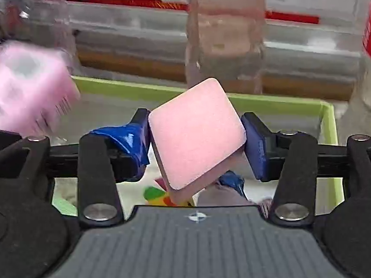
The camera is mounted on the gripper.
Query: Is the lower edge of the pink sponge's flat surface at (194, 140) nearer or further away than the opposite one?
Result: Nearer.
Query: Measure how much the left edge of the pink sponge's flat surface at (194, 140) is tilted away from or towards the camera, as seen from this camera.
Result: Away by 3 deg.
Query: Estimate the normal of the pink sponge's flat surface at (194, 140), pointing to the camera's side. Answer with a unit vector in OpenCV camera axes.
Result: [-0.07, -0.15, -0.99]
